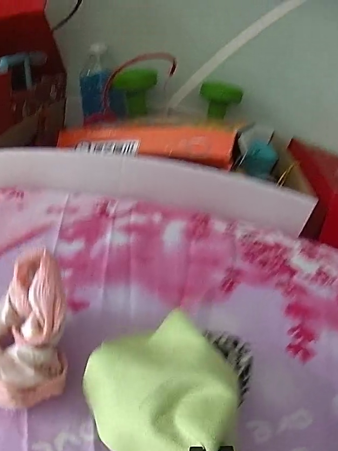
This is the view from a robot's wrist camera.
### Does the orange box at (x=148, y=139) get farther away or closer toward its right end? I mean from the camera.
closer

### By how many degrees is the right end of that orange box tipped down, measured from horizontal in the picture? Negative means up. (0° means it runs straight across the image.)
2

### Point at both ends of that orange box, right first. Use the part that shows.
(x=238, y=148) and (x=57, y=141)

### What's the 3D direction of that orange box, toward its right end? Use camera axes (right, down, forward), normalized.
x=0.94, y=0.16, z=-0.32

